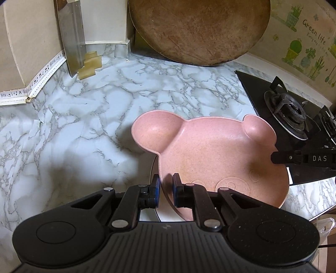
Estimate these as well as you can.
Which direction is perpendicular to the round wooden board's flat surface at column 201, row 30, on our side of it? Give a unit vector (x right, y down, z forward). [0.05, 0.84, -0.54]
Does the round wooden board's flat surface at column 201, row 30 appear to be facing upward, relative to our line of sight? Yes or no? no
